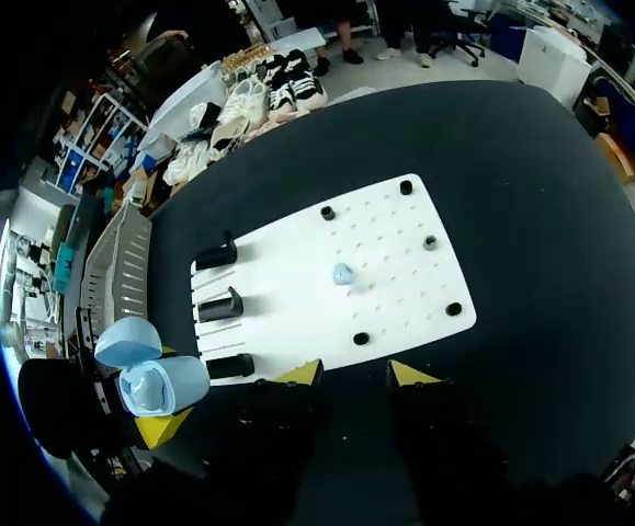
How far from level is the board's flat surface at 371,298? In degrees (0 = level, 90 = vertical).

0°

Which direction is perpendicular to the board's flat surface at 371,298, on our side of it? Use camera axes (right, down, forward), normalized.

[-0.34, -0.26, -0.90]

